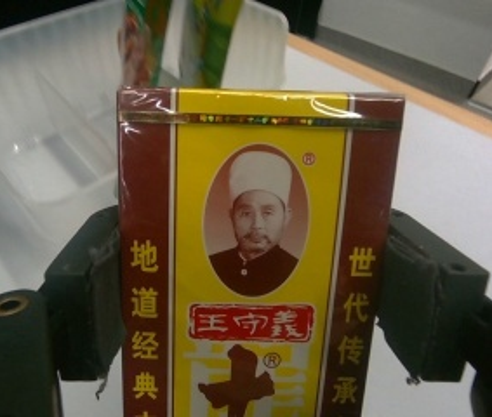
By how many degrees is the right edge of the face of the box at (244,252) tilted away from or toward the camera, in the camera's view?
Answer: 5 degrees away
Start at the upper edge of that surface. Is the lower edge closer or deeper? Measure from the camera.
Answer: Deeper
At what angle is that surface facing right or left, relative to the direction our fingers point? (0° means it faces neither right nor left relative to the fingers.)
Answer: 0 degrees
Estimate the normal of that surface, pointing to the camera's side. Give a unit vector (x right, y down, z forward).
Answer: (0.09, 0.21, -0.97)
